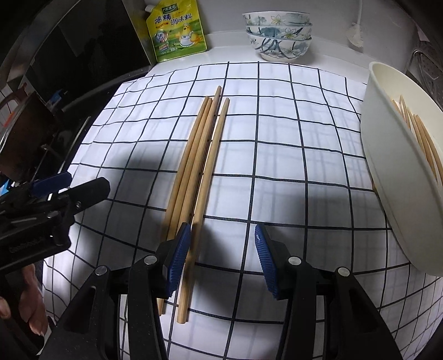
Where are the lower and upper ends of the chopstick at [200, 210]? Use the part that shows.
[180, 323] and [226, 98]

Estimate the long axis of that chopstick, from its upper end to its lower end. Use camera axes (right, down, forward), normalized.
x=-0.16, y=0.89, z=-0.43

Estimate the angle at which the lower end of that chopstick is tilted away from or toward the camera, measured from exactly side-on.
Toward by 23°.

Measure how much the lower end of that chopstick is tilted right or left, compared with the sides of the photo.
Left by 12°.

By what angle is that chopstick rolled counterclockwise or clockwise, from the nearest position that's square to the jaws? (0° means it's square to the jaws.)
Clockwise by 11°.

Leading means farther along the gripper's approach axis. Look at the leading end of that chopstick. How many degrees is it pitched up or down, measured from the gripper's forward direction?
Up by 53°.

